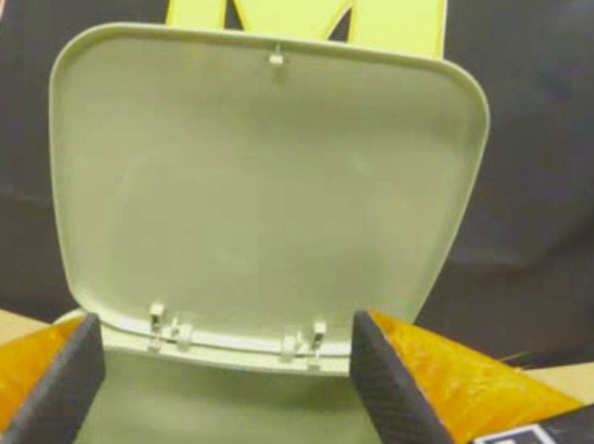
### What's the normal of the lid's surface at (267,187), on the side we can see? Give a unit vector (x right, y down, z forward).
(0.02, 0.60, -0.80)

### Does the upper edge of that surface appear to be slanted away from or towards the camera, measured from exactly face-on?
towards the camera

